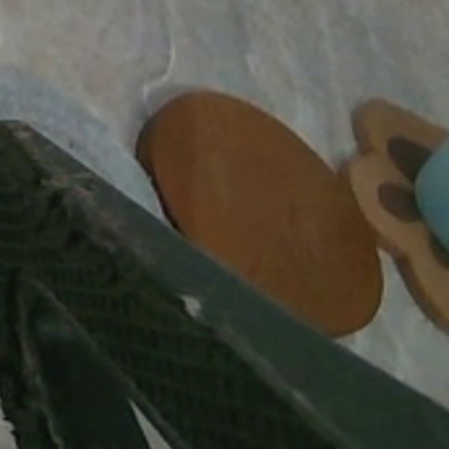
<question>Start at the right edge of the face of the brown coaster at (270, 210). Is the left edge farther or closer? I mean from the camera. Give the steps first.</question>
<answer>Normal (right, down, forward): (0.64, -0.43, -0.64)
Result: closer</answer>
